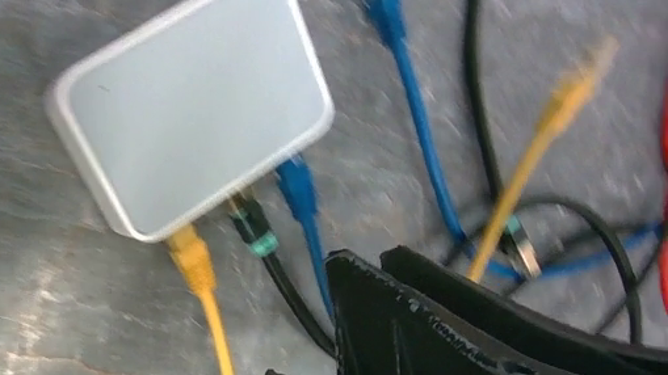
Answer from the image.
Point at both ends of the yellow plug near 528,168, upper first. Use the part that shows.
605,37 and 465,277

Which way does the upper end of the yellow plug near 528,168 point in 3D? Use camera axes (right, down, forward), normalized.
[0.44, -0.81, 0.39]

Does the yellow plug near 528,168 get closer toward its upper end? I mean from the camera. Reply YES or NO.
NO

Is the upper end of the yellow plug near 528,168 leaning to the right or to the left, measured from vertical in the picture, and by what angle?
30° to the right

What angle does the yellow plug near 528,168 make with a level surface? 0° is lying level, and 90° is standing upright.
5°

